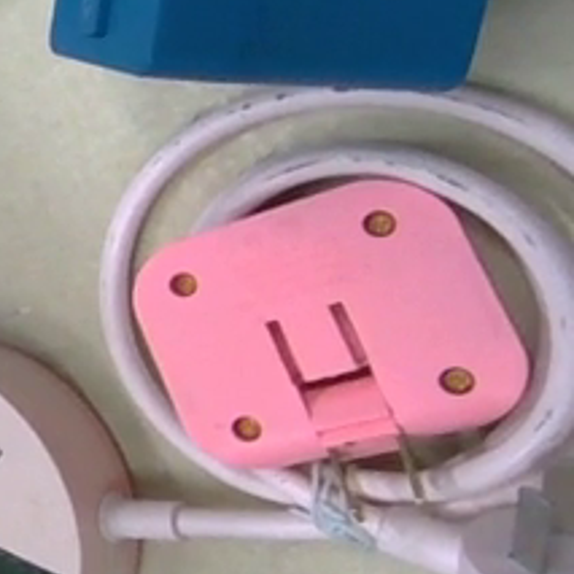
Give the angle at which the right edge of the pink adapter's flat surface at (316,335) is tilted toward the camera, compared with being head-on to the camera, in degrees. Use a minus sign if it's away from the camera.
7
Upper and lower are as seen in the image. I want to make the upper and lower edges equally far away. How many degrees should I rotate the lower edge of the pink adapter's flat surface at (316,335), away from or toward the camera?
Turn it toward the camera by 5 deg.
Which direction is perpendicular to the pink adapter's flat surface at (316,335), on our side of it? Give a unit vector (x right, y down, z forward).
x=-0.13, y=0.06, z=-0.99
